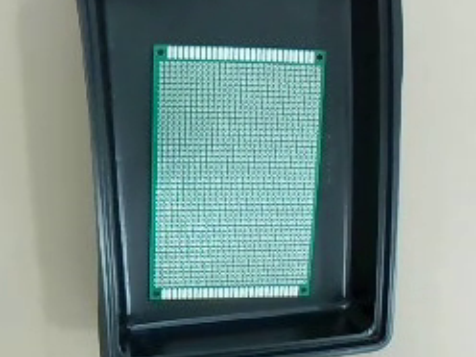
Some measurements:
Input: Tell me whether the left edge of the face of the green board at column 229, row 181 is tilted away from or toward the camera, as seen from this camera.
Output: toward
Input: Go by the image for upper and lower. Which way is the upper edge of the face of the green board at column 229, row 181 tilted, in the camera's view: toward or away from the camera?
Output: toward
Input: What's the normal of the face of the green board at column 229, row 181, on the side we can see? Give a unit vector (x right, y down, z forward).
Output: [0.22, 0.20, -0.95]
